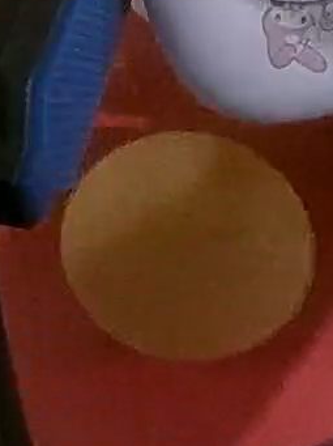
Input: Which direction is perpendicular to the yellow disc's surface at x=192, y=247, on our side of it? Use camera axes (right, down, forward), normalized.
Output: x=-0.06, y=0.02, z=-1.00
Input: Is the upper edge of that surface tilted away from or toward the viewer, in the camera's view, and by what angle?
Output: 3 deg toward the viewer
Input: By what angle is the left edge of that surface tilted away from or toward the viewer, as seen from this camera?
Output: 2 deg away from the viewer
